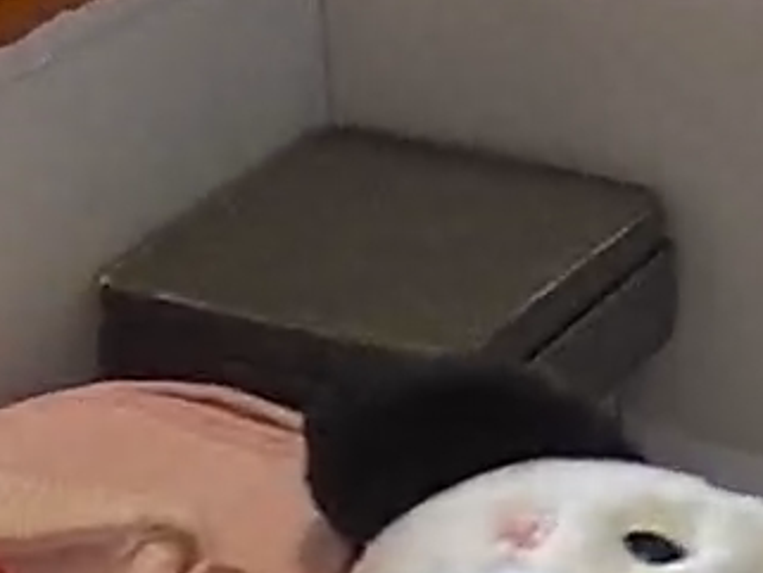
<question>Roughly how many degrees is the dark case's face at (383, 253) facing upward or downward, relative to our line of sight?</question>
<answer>Up by 62 degrees.</answer>
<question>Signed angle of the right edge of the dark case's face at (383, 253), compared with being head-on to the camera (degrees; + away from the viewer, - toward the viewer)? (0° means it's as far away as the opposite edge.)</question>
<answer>-7</answer>
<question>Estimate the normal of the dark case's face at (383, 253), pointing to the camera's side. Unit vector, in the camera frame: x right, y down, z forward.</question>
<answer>[-0.06, -0.88, -0.48]</answer>
